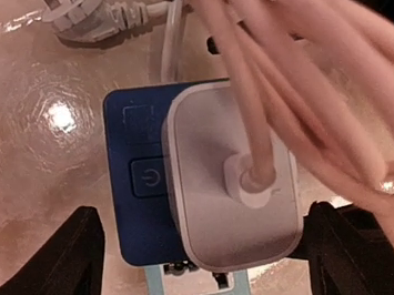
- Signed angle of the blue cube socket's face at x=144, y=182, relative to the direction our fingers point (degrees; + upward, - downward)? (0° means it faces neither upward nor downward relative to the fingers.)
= 45
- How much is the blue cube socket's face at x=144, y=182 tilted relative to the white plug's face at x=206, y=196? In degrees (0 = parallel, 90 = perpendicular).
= 2 degrees.
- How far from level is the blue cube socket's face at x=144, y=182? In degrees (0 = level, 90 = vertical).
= 4 degrees.
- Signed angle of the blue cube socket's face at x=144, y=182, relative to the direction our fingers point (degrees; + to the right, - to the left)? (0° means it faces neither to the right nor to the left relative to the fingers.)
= 9
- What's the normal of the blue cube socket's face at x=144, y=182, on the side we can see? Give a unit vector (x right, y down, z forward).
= [0.09, -0.03, -1.00]
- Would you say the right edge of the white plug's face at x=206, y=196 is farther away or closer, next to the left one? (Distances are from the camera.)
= Farther away.
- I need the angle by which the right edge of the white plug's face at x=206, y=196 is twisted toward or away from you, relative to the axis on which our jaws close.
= Away by 8 degrees.
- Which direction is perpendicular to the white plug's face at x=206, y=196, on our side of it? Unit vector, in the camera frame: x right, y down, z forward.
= [0.12, -0.01, -0.99]
